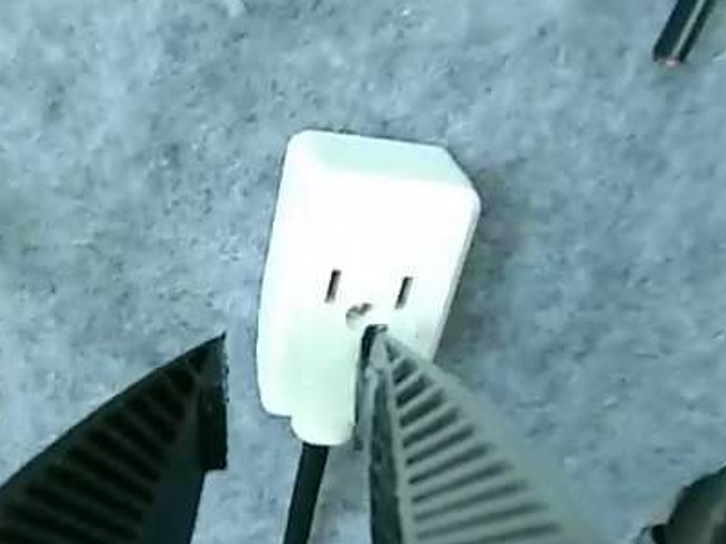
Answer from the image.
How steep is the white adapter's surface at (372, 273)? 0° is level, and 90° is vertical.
0°
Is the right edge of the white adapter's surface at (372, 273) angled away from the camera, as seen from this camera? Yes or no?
yes
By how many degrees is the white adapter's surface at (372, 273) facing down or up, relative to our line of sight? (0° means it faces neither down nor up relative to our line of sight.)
29° down
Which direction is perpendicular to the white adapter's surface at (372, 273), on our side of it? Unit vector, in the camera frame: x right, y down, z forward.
x=0.16, y=0.48, z=-0.86
